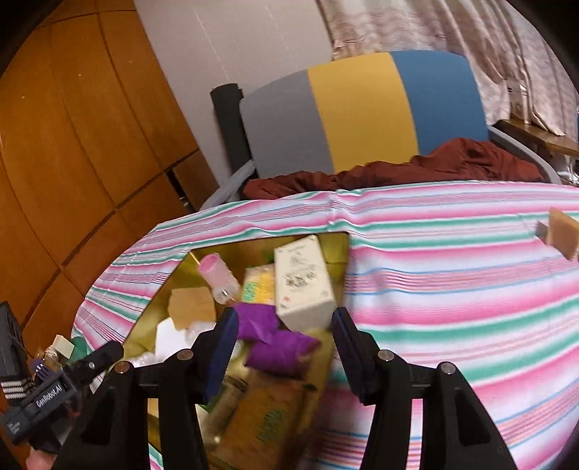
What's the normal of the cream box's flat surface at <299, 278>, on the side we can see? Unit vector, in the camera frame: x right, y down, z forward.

(-0.38, -0.75, -0.54)

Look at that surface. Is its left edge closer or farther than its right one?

Farther.

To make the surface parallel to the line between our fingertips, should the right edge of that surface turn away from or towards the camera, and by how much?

Turn it away from the camera by 24 degrees.

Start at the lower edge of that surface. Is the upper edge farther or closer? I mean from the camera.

Farther.

